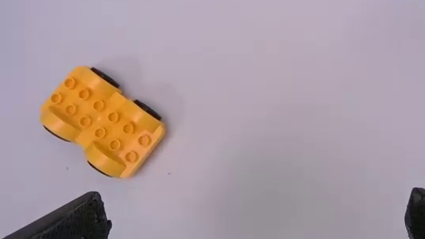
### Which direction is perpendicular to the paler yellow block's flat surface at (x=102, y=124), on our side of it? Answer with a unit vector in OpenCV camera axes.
(-0.12, -0.12, -0.99)

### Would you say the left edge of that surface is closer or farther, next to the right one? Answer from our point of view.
farther

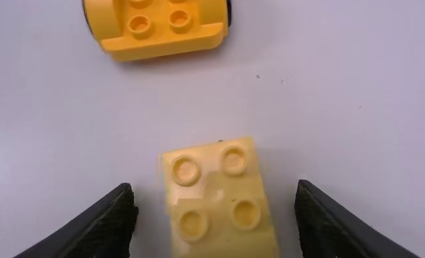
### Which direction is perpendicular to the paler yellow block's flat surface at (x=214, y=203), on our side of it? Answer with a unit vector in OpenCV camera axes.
(0.01, -0.24, -0.97)

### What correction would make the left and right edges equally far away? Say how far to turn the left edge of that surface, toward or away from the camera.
turn it 1 degree away from the camera

